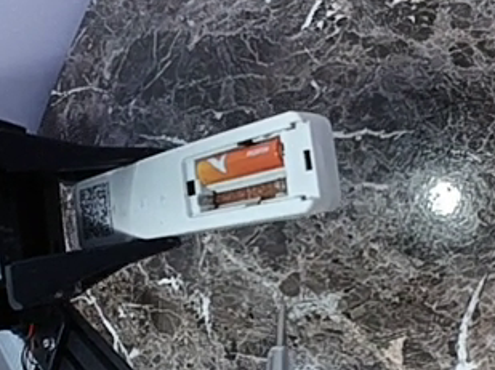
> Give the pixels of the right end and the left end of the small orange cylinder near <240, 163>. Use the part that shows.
<283, 152> and <196, 174>
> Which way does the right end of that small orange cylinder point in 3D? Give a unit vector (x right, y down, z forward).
[0.74, -0.16, -0.65]
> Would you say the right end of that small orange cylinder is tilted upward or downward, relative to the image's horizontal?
Upward
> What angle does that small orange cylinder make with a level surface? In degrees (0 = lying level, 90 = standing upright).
1°
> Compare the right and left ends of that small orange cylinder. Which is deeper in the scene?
The left end
